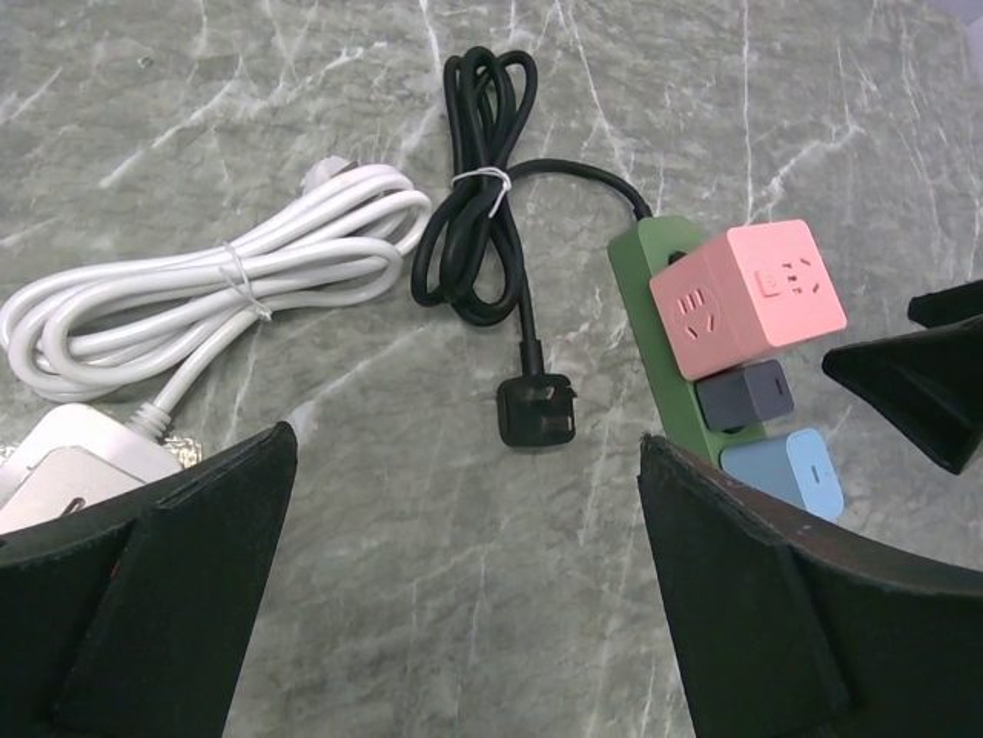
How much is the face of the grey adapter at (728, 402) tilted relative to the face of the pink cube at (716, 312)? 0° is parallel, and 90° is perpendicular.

3°

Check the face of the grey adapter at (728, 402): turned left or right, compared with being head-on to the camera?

left

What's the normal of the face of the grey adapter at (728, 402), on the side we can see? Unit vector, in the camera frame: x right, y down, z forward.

x=-0.85, y=0.23, z=-0.47

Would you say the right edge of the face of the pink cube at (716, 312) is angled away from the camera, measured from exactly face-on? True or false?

false

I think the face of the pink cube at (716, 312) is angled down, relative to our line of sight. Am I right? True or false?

true

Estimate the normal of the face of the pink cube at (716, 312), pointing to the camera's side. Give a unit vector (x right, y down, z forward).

x=-0.87, y=0.19, z=-0.46

